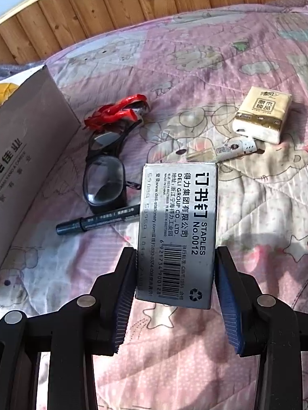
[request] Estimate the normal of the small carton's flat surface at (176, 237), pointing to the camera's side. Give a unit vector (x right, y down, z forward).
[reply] (-0.36, -0.10, -0.93)
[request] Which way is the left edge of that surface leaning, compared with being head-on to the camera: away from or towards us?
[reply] Away from us.
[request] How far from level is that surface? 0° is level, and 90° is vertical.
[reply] 24°.
